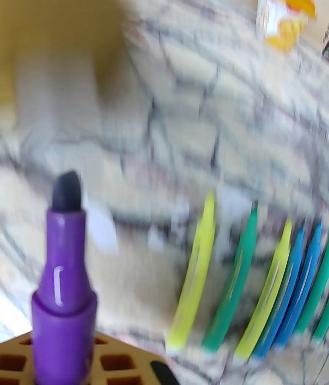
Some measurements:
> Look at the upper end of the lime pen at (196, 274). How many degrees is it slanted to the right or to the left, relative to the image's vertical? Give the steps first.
Ends: upper (210, 193); lower (170, 351)
Result: To the right by 14°.
